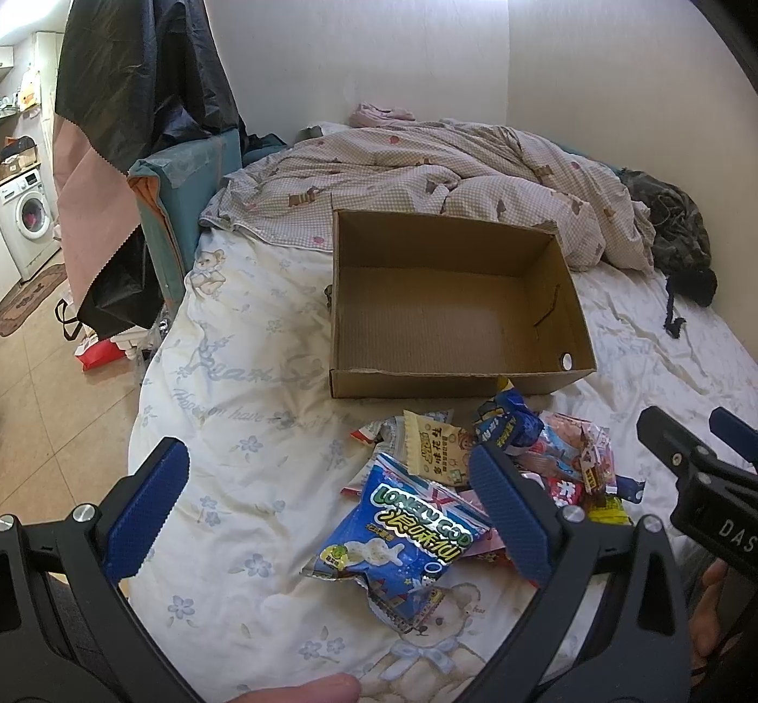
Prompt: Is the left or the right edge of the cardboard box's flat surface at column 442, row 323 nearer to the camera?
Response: left

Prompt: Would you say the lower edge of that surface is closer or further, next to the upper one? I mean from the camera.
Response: closer

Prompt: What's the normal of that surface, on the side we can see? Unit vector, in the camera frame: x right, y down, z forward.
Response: [0.12, -0.38, -0.92]

